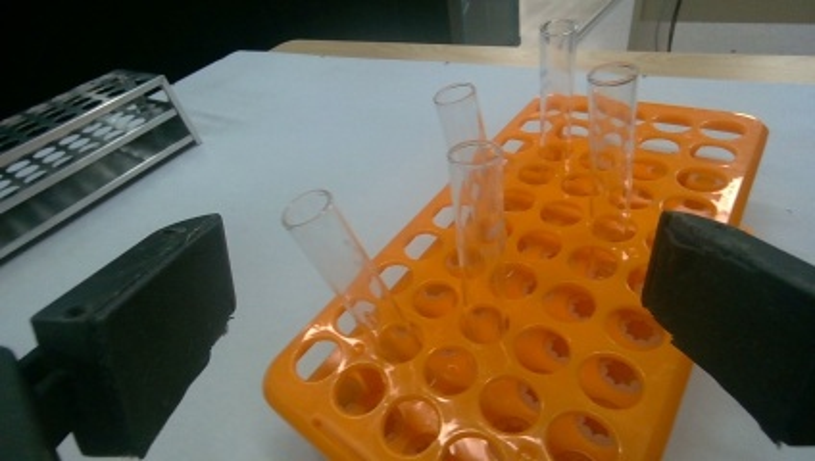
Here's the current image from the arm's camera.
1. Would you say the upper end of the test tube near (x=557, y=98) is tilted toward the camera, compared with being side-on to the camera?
yes
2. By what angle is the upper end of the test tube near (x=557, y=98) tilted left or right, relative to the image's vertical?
right by 2 degrees
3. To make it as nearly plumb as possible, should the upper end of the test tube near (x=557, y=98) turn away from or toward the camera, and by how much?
turn it away from the camera by 15 degrees
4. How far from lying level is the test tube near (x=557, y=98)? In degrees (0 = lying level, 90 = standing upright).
75 degrees
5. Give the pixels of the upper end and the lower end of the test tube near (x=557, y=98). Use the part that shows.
(x=560, y=19) and (x=554, y=170)
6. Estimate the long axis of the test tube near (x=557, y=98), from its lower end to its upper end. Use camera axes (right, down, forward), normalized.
x=-0.26, y=-0.52, z=-0.81
